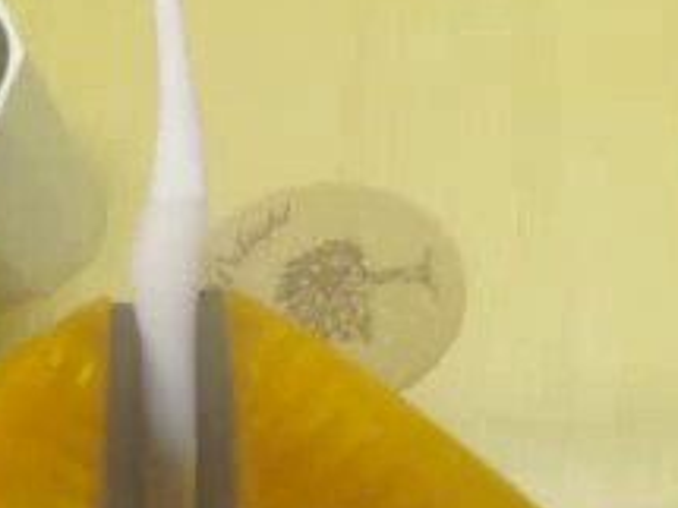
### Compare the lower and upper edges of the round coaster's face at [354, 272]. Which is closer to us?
The lower edge.

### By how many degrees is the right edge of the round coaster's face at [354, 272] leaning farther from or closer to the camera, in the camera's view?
Closer to the camera by 1°.

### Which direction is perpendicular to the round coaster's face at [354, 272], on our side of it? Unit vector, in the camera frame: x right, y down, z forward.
[-0.02, -0.40, -0.92]

